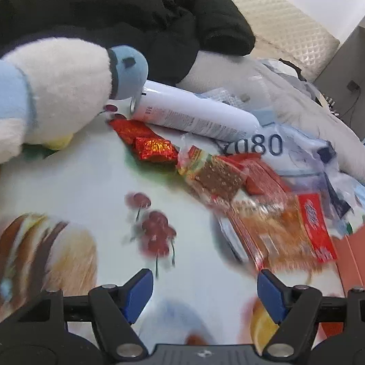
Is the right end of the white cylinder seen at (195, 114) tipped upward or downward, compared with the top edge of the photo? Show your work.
Ends: right (258, 134); left (132, 98)
Result: Down.
